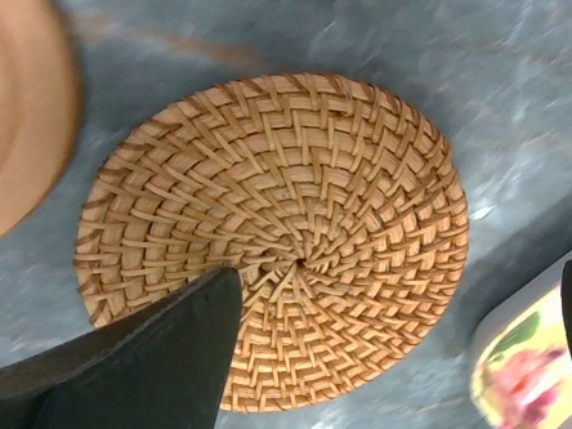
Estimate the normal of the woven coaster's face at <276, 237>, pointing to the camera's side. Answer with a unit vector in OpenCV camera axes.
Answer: x=0.12, y=0.44, z=-0.89
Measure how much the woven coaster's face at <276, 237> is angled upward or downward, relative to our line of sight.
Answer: downward by 28°
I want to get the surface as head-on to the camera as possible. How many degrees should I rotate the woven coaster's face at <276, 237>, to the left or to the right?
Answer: turn it to the left by 7°
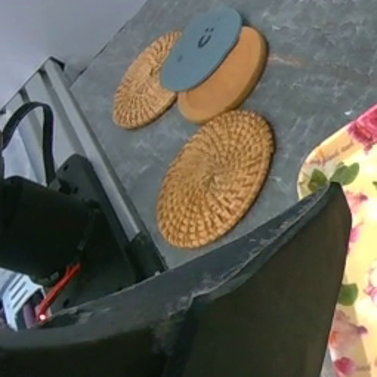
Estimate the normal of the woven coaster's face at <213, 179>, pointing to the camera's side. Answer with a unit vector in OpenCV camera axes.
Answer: x=-0.74, y=-0.41, z=-0.53
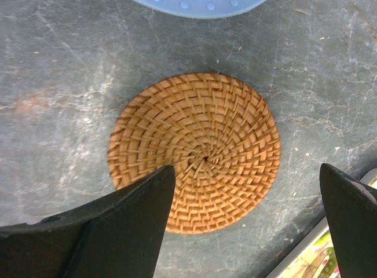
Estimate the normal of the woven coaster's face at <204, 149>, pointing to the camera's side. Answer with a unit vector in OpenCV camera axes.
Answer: x=0.07, y=0.26, z=-0.96
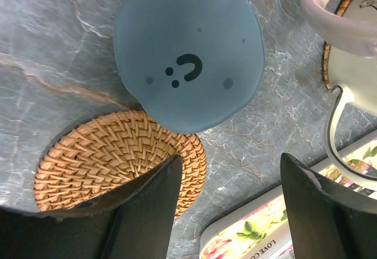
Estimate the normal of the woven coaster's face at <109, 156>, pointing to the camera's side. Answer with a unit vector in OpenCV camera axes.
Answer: x=0.31, y=0.30, z=-0.90
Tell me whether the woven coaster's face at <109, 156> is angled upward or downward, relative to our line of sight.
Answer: downward
